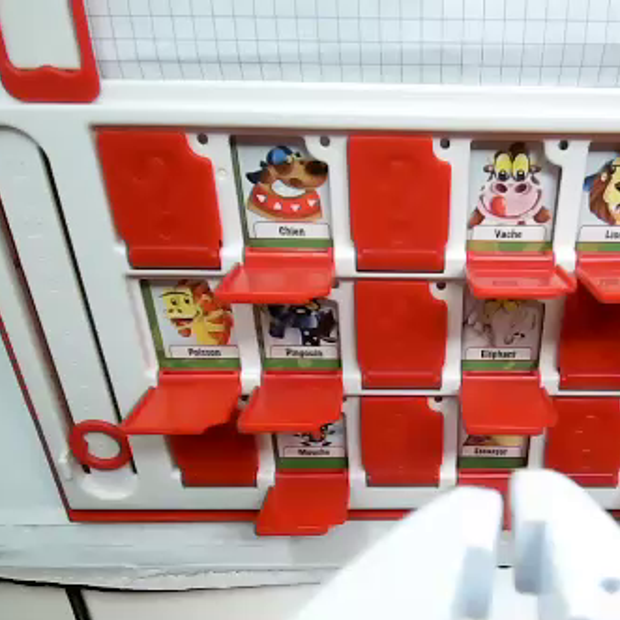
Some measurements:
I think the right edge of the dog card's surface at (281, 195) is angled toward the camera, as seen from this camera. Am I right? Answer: yes
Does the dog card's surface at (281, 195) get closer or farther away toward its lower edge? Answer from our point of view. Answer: farther away
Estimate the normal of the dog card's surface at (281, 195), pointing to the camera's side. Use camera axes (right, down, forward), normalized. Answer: x=-0.13, y=0.40, z=-0.90
